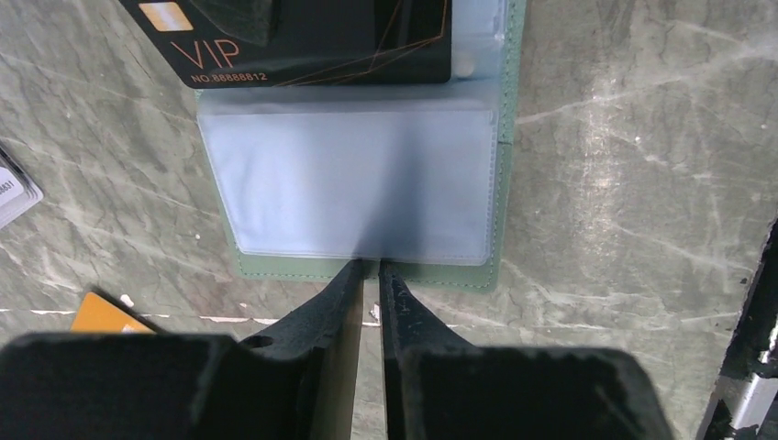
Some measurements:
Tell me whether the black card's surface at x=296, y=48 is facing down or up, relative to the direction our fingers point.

Down

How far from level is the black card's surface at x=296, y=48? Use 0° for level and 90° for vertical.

40 degrees

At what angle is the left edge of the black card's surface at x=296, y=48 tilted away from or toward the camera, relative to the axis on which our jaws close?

Away by 2 degrees

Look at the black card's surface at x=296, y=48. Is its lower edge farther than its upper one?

Yes

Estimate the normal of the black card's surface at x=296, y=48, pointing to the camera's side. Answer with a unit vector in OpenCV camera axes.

(-0.05, 0.92, -0.40)

